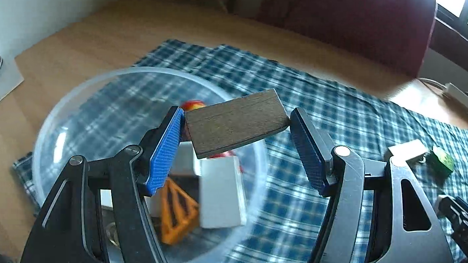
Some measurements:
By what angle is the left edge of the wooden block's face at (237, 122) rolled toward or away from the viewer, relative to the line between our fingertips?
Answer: Toward the viewer by 3°.
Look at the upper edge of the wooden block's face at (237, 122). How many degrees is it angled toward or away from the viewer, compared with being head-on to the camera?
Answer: Away from the viewer by 27°.
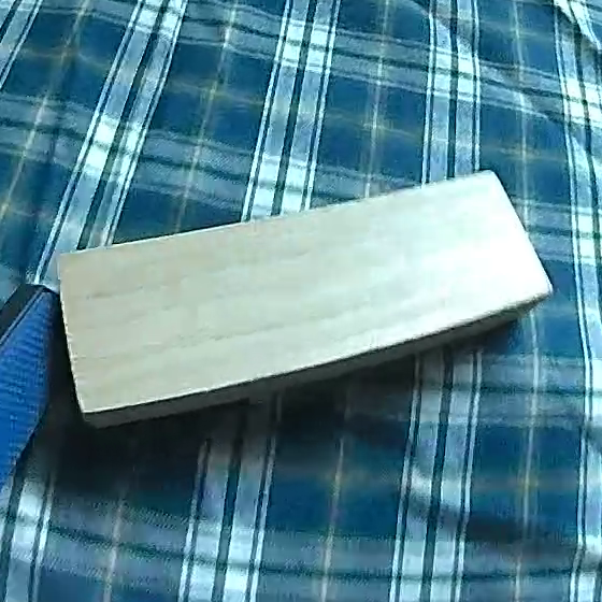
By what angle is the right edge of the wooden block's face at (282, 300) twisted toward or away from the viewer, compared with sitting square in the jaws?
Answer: Away from the viewer by 7°.
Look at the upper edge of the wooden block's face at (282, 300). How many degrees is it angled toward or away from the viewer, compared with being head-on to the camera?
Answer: Away from the viewer by 21°.
